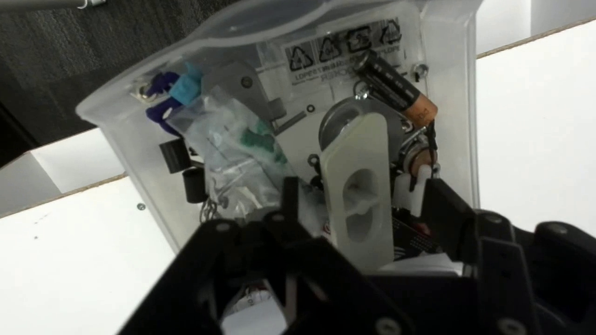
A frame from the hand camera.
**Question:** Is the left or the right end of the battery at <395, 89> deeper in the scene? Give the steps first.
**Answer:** Ends: right <431, 121>; left <359, 57>
Axis, left to right (right, down, forward): x=0.78, y=0.58, z=0.24
Result: the right end

